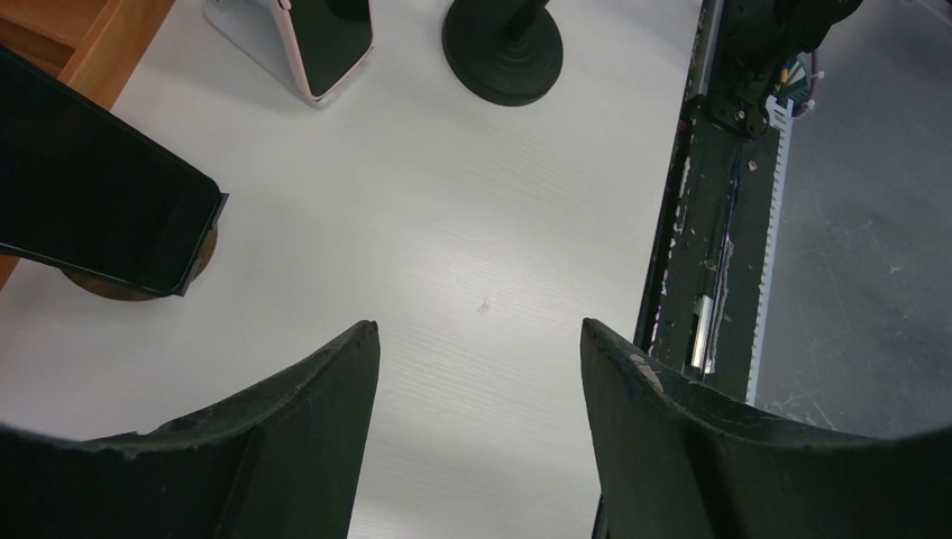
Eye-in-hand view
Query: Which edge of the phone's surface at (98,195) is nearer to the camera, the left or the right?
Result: the left edge
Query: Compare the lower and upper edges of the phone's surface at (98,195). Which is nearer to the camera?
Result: the upper edge
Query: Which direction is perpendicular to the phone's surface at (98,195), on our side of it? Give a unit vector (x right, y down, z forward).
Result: (0.92, 0.23, -0.32)
